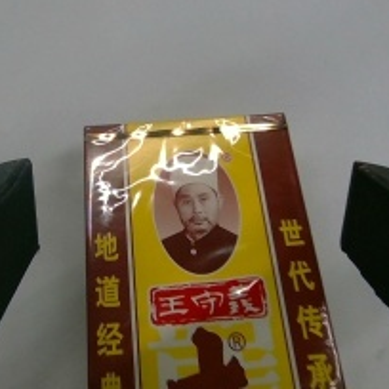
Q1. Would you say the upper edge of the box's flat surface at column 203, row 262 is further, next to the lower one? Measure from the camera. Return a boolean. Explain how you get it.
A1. Normal (right, down, forward): [0.10, -0.31, -0.95]
Result: true

